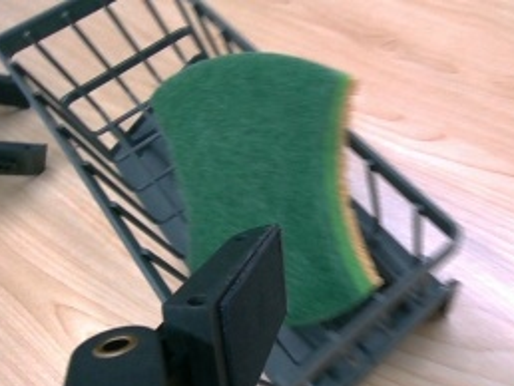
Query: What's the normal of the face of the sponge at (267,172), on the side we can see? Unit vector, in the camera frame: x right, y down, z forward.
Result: [-0.53, 0.07, -0.84]
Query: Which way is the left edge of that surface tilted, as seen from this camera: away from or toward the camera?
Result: Away from the camera.
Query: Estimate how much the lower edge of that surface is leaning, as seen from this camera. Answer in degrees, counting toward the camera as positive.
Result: -2
